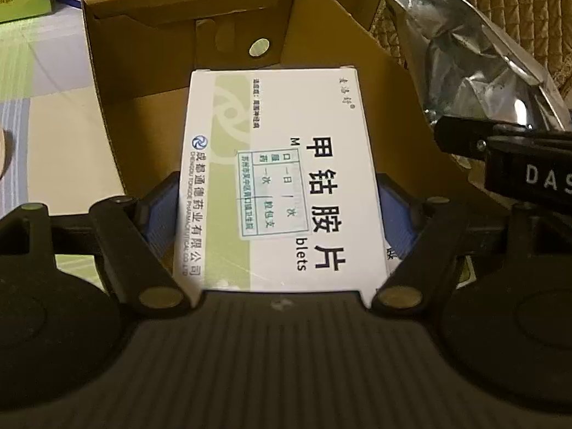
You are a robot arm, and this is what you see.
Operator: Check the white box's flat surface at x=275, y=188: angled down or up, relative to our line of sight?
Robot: Up.
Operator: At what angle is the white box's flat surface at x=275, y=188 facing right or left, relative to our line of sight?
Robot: 0°.
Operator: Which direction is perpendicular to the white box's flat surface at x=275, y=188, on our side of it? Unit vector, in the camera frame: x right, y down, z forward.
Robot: [0.03, -0.33, -0.94]
